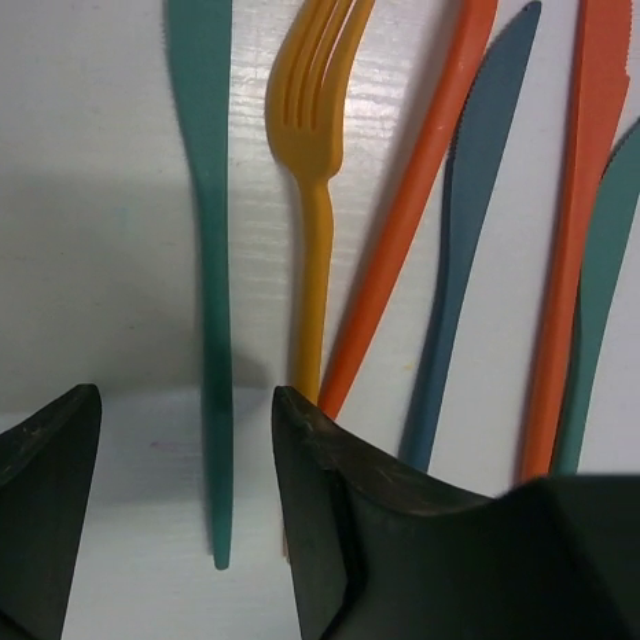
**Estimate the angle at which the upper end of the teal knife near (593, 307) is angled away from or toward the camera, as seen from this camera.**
Toward the camera by 24°.

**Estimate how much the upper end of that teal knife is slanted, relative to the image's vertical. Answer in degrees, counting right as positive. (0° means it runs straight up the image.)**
10

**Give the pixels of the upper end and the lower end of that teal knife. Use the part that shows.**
(624, 125) and (564, 475)

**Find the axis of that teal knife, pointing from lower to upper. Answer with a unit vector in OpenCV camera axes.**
(-0.06, -0.91, -0.41)

